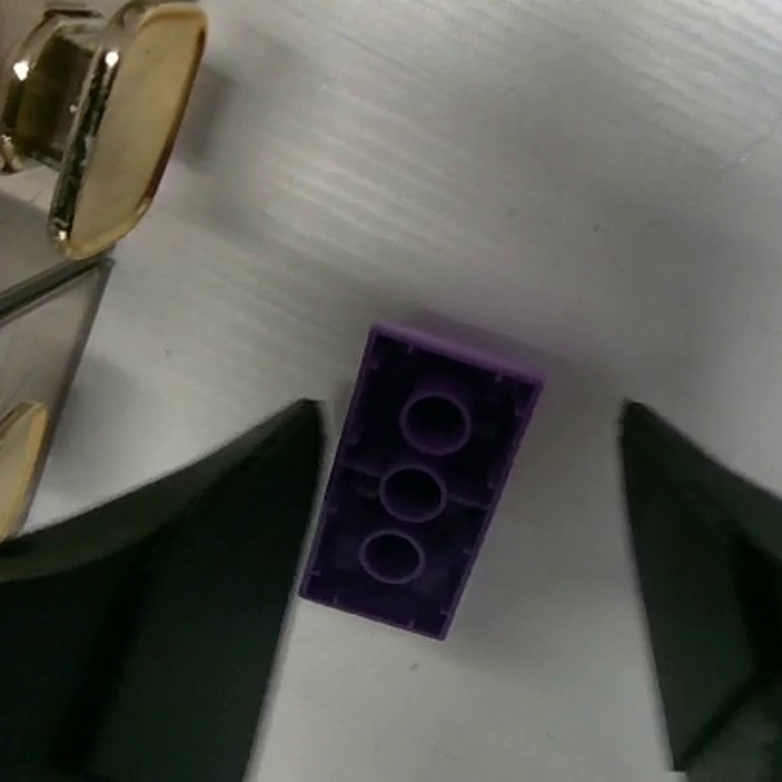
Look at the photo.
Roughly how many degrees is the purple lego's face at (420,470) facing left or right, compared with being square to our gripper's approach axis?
3 degrees left
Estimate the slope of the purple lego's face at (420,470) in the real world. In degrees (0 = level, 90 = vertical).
1 degree
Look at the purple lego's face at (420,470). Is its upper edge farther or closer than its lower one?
closer
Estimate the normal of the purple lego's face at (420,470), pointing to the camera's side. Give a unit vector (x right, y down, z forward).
x=-0.19, y=0.43, z=-0.88
